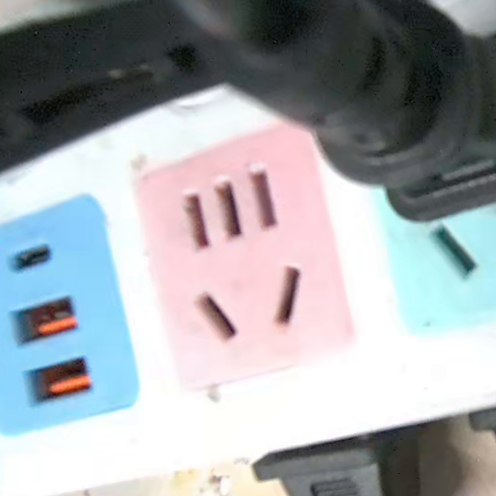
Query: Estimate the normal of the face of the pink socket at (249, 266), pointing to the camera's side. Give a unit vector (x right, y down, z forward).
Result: [-0.66, 0.07, -0.75]
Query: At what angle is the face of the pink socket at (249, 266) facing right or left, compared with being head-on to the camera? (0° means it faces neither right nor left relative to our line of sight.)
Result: 41° left
